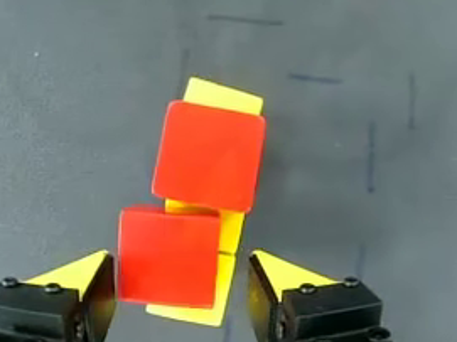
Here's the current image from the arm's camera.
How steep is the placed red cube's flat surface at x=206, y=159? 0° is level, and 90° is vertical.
2 degrees
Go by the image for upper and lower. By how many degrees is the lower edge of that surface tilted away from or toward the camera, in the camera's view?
3 degrees toward
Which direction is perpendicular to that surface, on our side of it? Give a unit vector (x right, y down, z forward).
(0.05, -0.02, -1.00)
